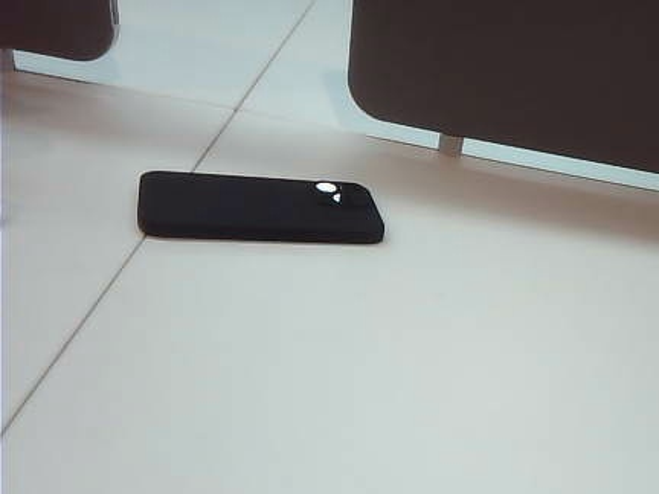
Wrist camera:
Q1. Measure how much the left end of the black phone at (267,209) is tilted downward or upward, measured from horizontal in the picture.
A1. up by 3°

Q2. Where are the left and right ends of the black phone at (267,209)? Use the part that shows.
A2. (137,202) and (384,216)

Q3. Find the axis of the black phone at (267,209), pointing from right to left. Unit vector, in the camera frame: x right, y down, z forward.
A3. (-0.99, -0.01, -0.13)

